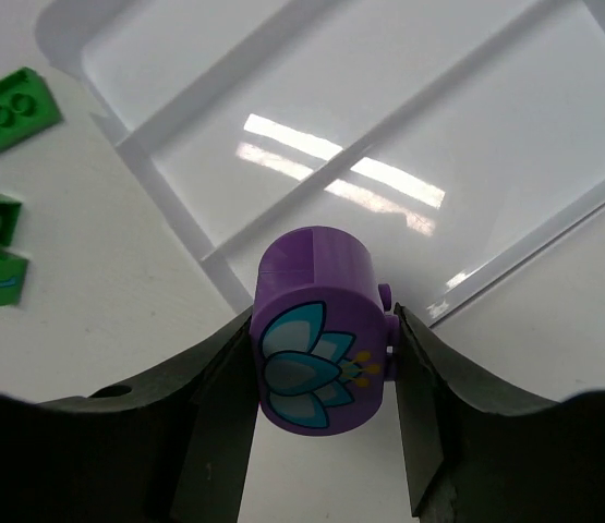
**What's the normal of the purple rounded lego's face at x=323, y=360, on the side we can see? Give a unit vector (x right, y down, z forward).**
[-0.04, 0.44, -0.90]

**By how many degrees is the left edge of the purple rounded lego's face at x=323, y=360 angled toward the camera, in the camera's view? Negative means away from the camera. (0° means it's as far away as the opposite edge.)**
0

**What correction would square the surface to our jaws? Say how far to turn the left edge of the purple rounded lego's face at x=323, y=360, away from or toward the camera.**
turn it 3 degrees away from the camera

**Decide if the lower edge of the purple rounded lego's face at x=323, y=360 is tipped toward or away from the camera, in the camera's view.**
away

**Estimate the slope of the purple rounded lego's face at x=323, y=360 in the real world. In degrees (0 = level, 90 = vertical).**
22 degrees

